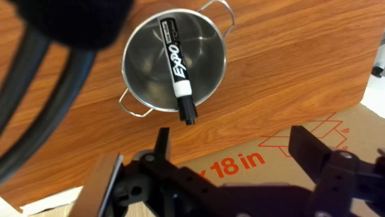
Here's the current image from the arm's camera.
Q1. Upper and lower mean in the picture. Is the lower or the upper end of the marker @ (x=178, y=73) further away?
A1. the upper end

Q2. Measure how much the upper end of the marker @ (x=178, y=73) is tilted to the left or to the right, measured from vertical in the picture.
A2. to the left by 13°

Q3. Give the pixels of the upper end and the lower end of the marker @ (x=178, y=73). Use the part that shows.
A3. (x=165, y=18) and (x=191, y=124)

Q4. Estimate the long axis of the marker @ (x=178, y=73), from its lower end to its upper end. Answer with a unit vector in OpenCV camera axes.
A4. [-0.23, -0.97, 0.09]

